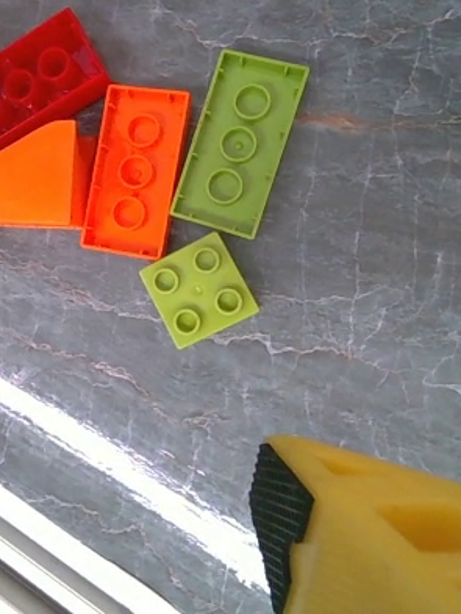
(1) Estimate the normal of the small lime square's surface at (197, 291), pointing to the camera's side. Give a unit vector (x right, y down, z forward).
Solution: [-0.05, 0.06, -1.00]
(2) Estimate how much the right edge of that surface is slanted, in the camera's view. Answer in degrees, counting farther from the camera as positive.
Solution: -6
